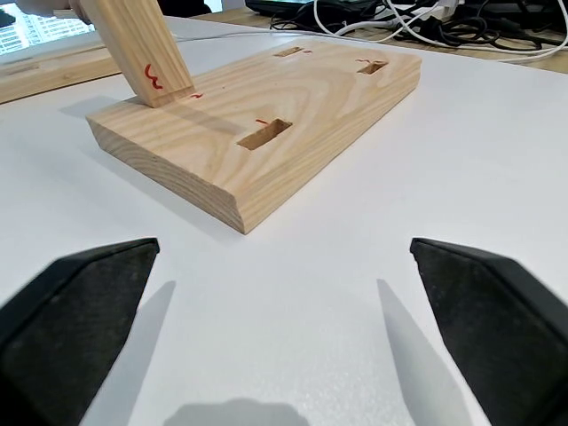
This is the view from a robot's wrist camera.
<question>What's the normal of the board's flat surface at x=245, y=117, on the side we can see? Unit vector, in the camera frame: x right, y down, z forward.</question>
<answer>x=-0.03, y=-0.72, z=-0.69</answer>
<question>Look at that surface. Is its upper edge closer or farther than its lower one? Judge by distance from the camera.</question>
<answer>Farther</answer>
